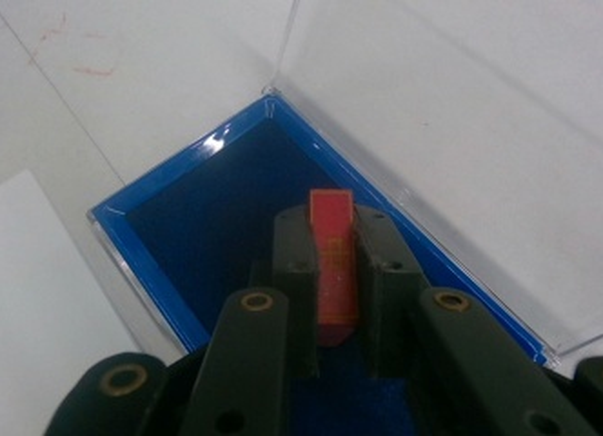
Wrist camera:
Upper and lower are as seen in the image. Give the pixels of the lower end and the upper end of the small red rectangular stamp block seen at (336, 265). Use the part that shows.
(340, 345) and (331, 188)
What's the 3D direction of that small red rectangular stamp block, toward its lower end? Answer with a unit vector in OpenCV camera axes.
x=0.02, y=0.90, z=-0.44
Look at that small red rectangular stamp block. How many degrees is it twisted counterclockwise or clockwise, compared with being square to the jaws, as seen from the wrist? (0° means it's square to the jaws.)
CCW by 1 deg.
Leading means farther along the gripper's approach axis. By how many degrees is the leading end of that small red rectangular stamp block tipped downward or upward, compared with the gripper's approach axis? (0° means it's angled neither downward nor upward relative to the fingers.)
Up by 46 deg.
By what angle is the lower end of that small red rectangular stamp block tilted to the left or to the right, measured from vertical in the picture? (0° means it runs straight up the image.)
Right by 3 deg.
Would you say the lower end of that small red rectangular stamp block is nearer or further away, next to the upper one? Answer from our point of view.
Nearer.
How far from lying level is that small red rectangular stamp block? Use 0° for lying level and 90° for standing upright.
2 deg.
